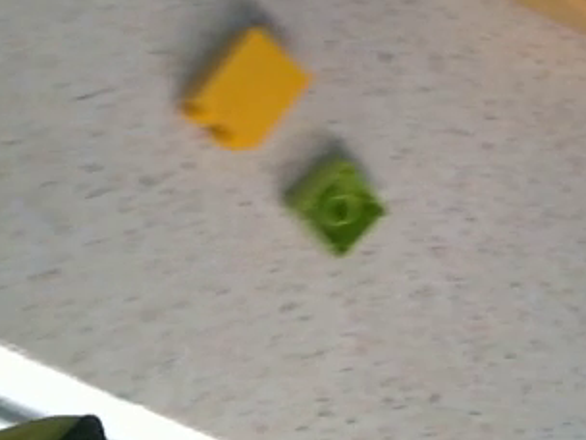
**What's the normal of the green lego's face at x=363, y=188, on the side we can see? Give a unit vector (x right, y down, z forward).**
[0.28, 0.22, -0.93]

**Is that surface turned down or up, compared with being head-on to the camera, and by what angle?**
11 deg down

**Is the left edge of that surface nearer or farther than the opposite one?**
nearer

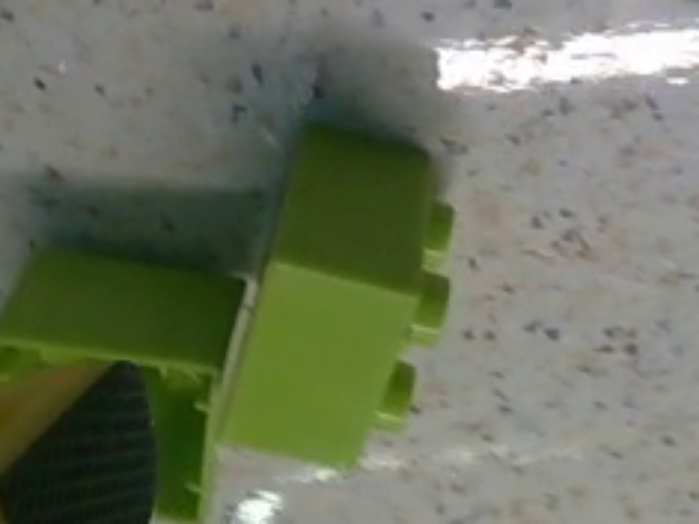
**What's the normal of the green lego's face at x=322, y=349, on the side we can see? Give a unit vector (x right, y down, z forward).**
[-0.11, 0.58, -0.80]

